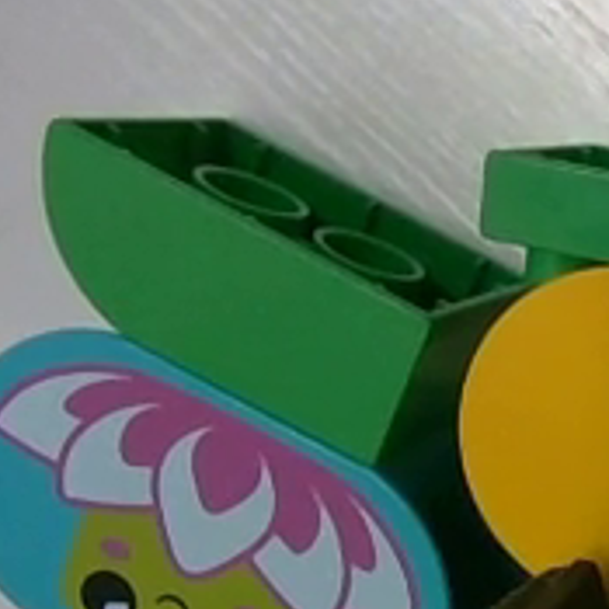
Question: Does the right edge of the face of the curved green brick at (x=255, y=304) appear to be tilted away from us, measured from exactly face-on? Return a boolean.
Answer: False

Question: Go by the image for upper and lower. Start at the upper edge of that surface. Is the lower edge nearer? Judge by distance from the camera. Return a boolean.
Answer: False

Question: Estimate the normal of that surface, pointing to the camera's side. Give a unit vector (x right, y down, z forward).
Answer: x=-0.49, y=0.14, z=-0.86

